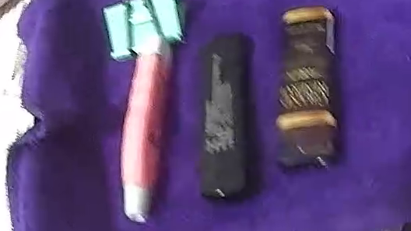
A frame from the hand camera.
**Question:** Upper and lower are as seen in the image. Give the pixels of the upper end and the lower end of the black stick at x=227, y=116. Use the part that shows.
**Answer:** x=229, y=33 and x=229, y=199

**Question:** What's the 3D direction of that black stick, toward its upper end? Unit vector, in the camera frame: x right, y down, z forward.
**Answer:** (0.03, -0.83, 0.56)

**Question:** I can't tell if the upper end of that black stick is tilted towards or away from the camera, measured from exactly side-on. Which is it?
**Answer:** away

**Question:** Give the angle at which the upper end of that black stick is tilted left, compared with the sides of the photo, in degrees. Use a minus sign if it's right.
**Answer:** 0

